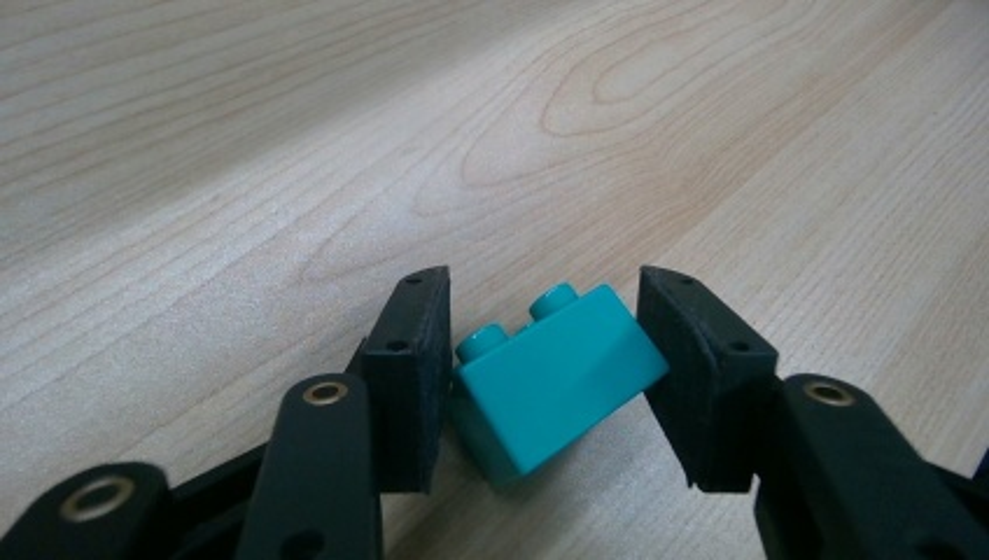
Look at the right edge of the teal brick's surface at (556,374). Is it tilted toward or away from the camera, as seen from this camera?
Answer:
away
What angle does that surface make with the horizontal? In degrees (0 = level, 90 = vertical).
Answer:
3 degrees
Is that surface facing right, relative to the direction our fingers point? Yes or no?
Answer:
yes
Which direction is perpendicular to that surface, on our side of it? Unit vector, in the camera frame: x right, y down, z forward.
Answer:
(0.26, -0.36, -0.89)
